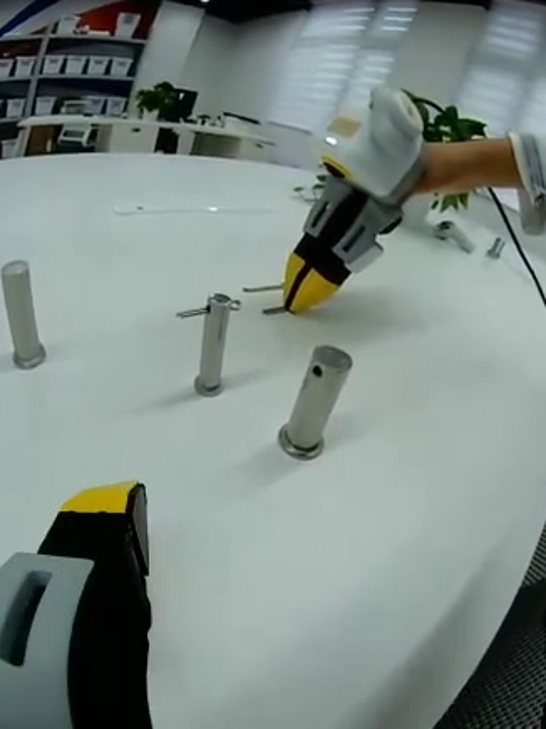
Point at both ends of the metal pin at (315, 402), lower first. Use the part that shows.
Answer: (295, 456) and (335, 348)
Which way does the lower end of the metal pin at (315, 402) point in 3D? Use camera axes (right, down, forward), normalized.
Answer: [-0.19, 0.76, 0.62]
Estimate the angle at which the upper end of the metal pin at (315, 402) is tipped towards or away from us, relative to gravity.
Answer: 1° towards
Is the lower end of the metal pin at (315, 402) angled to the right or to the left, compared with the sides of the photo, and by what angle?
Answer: 20° left
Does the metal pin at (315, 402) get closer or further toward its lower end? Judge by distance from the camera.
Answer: further
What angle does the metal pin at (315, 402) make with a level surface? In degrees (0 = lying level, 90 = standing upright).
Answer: 89°
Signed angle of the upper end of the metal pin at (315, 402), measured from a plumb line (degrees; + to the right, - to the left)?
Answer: 0
